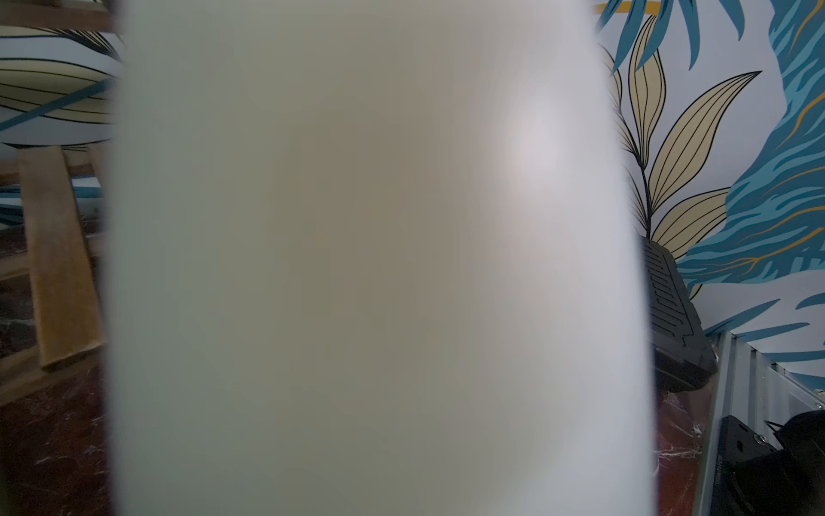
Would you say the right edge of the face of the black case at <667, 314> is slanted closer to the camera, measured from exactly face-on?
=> no
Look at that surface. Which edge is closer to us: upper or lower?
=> lower
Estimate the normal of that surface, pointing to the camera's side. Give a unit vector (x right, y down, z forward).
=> [0.23, -0.70, -0.68]
